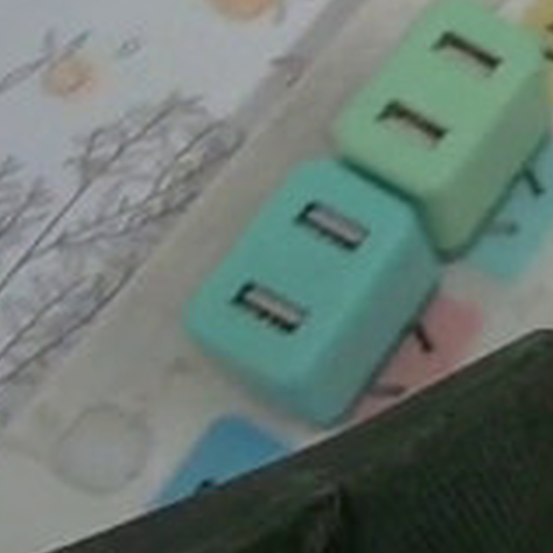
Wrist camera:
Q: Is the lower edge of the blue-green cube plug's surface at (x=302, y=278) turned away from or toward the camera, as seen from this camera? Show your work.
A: Normal (right, down, forward): (-0.19, -0.28, -0.94)
Result: toward the camera
